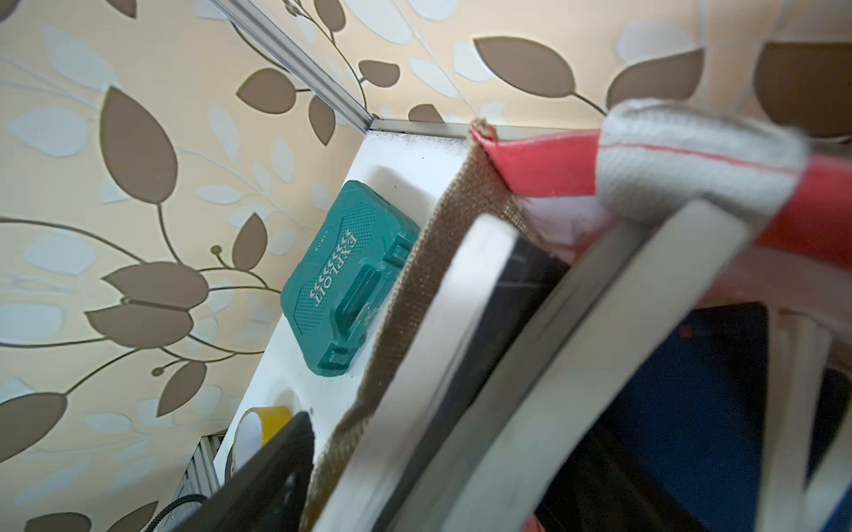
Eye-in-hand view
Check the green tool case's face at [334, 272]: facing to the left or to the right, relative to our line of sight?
Left
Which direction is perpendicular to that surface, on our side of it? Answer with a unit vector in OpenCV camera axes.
x=-0.57, y=-0.27, z=-0.77
